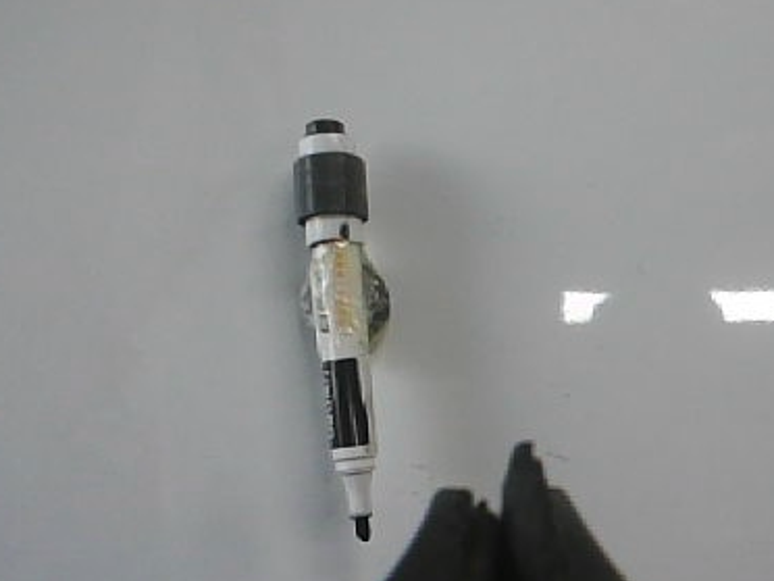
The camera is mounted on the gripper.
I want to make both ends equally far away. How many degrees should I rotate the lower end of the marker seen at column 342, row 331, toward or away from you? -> turn it away from me by 5 degrees
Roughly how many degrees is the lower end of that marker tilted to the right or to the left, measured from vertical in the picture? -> right by 6 degrees
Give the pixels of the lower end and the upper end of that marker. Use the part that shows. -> column 364, row 540 and column 319, row 120
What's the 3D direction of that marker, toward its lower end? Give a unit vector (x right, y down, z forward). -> (0.11, 0.99, -0.12)
